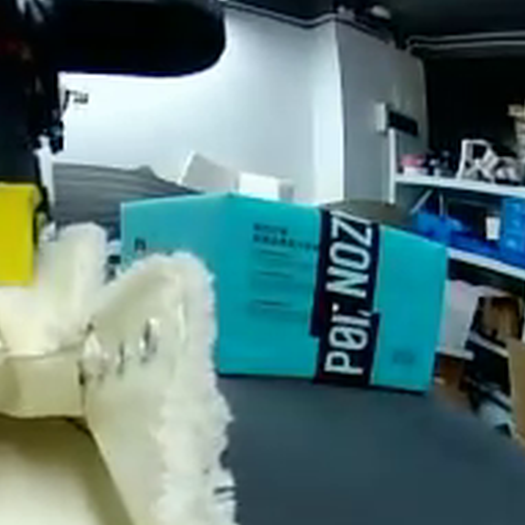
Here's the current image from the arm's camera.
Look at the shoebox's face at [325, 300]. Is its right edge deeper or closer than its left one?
deeper
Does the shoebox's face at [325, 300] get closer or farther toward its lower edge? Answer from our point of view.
farther
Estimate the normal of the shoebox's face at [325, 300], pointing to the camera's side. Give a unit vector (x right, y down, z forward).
x=0.44, y=0.09, z=-0.89
